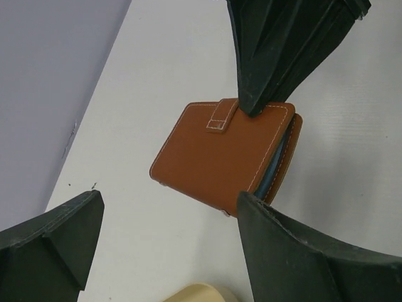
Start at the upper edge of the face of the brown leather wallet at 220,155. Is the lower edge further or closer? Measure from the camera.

closer

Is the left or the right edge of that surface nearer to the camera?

right

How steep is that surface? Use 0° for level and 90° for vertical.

8 degrees

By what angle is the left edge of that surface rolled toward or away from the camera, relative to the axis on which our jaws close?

away by 40 degrees

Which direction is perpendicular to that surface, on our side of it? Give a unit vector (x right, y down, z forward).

x=-0.59, y=-0.46, z=-0.66

